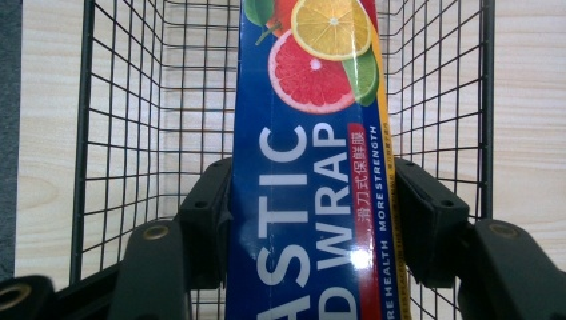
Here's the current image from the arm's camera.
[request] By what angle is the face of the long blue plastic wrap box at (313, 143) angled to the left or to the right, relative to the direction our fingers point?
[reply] 2° to the right
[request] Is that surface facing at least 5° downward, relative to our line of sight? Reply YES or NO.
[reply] NO
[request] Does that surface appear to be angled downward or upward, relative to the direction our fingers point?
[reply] upward
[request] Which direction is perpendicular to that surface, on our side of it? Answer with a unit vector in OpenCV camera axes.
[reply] (0.03, -0.24, -0.97)
